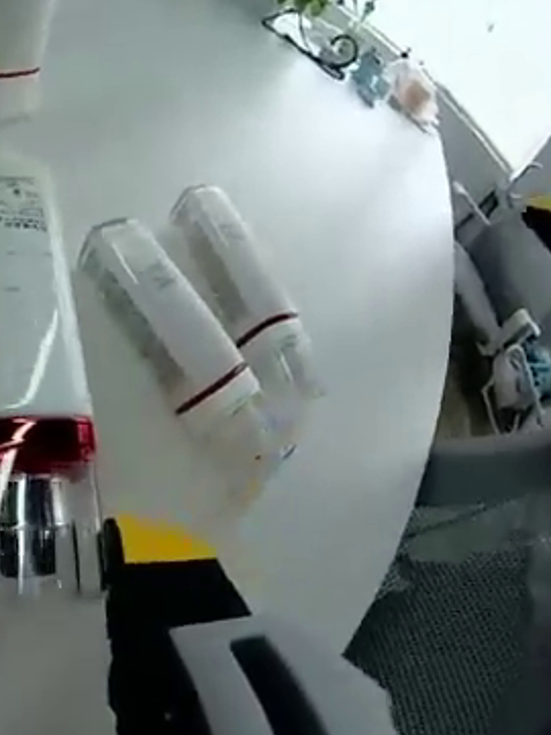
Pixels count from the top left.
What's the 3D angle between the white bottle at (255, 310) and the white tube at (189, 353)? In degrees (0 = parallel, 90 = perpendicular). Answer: 12°
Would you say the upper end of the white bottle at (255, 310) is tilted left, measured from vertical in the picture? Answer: yes
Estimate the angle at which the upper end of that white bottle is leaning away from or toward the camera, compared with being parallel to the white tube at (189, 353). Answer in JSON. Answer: {"direction": "away", "degrees": 9}
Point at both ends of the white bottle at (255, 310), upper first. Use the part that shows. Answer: (185, 191) and (312, 435)
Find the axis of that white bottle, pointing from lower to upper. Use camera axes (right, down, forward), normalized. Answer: [-0.45, -0.89, 0.07]
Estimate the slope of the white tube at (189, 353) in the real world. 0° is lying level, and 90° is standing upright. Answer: 2°
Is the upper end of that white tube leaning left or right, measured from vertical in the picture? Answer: left
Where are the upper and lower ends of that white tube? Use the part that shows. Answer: (96, 226) and (272, 486)
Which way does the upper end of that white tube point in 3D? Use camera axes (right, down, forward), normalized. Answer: [-0.57, -0.82, -0.09]
